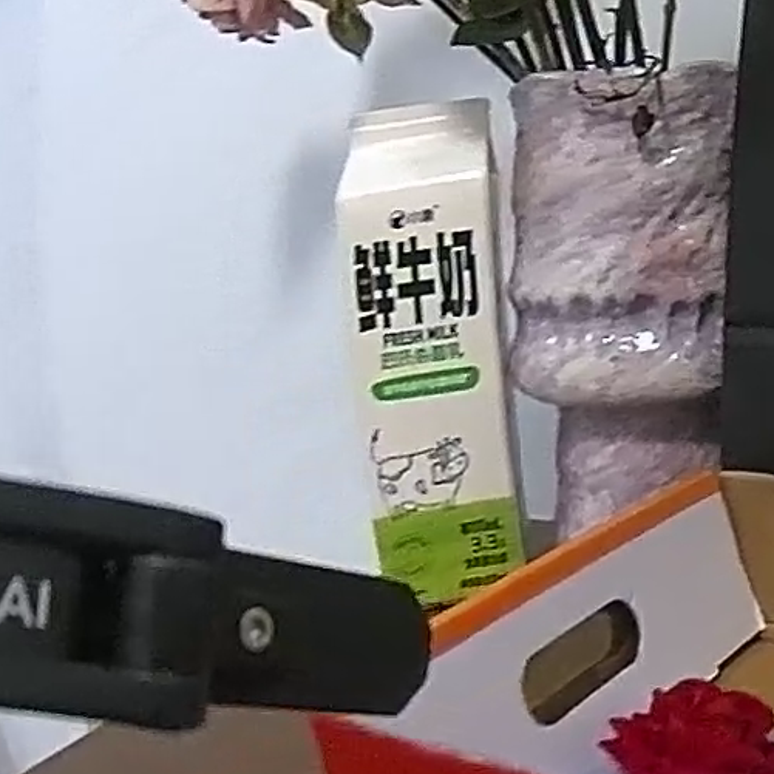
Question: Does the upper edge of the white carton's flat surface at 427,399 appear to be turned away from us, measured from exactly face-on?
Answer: nope

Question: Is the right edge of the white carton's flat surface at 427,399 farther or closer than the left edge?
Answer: closer

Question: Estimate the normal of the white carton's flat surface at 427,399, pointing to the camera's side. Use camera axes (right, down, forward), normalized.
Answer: x=-0.17, y=0.16, z=-0.97

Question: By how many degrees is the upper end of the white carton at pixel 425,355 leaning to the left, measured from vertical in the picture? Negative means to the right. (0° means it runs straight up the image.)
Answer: 4

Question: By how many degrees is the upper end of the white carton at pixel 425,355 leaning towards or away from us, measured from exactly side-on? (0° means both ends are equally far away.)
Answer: towards by 6°

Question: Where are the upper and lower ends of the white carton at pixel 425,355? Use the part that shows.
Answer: 416,104 and 454,605

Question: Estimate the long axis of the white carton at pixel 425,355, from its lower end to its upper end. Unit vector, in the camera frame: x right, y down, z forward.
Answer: x=-0.12, y=-0.98, z=-0.12

